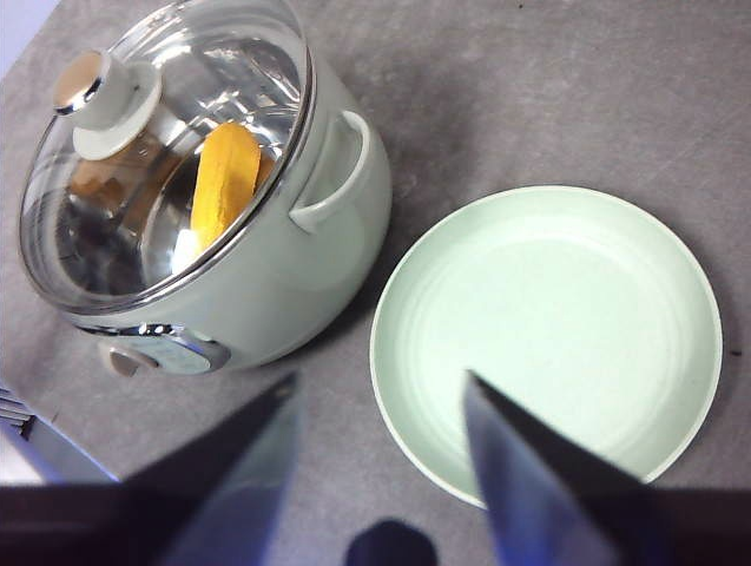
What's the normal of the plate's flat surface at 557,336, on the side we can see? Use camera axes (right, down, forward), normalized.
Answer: x=-0.42, y=-0.38, z=-0.82
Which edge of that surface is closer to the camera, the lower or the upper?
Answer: Lower.
